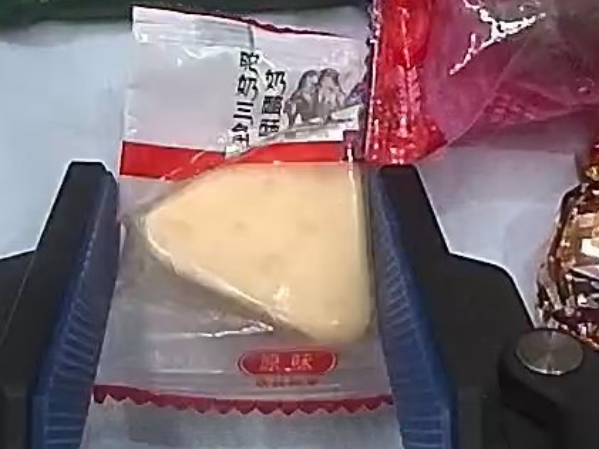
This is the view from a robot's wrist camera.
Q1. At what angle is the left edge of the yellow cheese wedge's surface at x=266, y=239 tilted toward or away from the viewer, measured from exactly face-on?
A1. 0°.

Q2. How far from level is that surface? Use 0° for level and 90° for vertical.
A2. 5°.

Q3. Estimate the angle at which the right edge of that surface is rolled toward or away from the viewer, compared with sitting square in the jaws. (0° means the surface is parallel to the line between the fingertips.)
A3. Toward the viewer by 2°.

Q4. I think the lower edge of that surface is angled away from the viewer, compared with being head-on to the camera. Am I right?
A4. No.

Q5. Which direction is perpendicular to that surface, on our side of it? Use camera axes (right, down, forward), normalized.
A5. x=0.04, y=-0.32, z=-0.95

